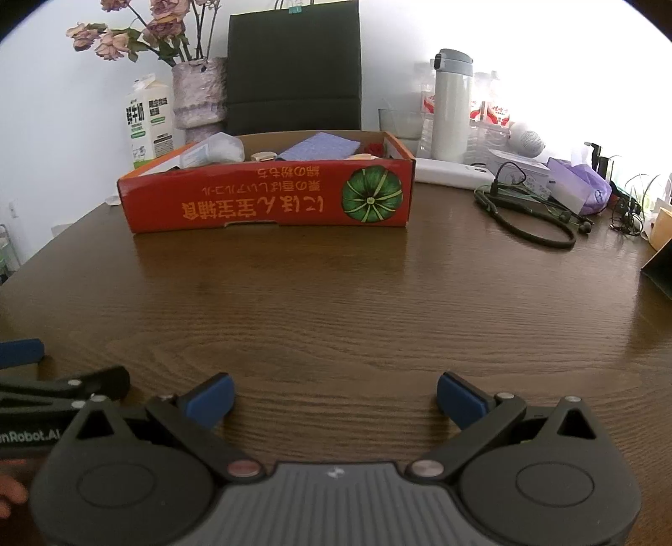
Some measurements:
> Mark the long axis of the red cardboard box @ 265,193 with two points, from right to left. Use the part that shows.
414,194 and 119,210
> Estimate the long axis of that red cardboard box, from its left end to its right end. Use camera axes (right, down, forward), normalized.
x=1.00, y=0.02, z=-0.05
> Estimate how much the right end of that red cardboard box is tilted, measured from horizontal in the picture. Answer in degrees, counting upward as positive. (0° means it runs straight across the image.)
3
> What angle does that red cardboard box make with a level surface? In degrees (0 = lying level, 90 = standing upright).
1°.
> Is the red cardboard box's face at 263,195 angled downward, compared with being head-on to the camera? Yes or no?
Yes.
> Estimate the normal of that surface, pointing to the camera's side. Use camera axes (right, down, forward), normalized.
x=-0.05, y=0.59, z=-0.81
